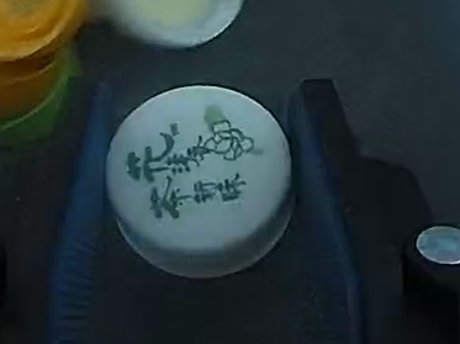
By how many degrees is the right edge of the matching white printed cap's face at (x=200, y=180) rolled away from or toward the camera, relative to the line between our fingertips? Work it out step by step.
Normal (right, down, forward): [-0.04, -0.26, -0.97]
Line between the fingertips: [1.00, -0.01, 0.06]
Result: 5° toward the camera
